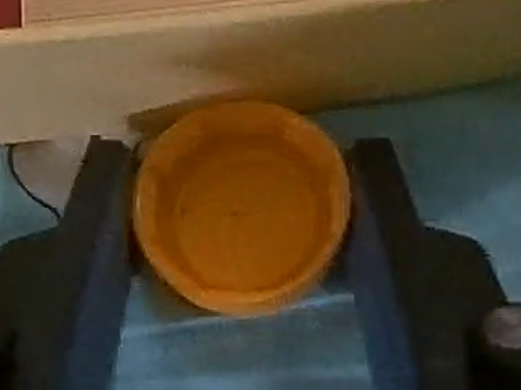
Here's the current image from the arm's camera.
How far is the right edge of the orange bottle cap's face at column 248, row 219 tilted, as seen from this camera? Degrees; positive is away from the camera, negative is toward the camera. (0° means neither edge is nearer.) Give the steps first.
Normal (right, down, forward): (-0.04, -0.25, -0.97)
Result: -3
